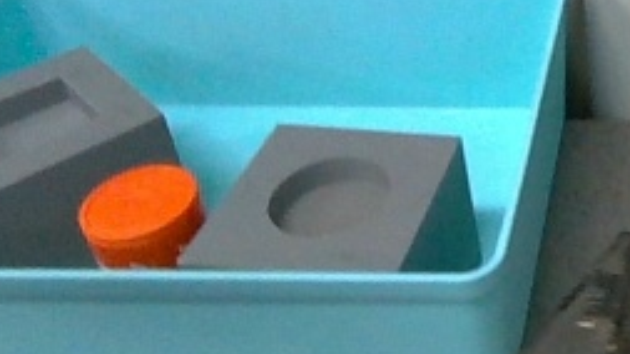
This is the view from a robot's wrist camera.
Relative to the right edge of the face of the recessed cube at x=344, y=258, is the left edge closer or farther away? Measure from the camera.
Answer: Farther away.
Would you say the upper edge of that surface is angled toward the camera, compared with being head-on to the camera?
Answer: No.
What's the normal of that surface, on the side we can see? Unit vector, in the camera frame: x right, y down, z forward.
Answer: (-0.20, -0.77, -0.61)
